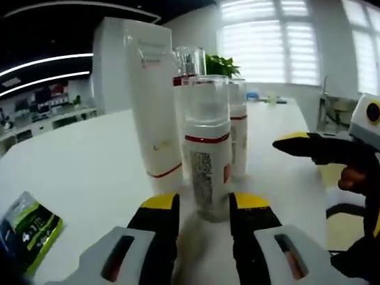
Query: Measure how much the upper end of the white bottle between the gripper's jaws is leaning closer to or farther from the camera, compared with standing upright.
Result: Farther by 1°.
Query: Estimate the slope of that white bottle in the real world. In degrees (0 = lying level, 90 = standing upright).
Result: 88°.
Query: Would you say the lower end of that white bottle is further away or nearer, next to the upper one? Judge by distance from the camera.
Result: Further away.
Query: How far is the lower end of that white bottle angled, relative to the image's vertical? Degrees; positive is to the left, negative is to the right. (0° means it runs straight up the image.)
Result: -2
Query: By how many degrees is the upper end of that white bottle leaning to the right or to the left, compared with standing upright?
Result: Right by 1°.
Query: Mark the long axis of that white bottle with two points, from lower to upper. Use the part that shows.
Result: (210,221) and (206,75)
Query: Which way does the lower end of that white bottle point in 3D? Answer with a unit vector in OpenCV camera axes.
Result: [0.07, 0.94, 0.35]
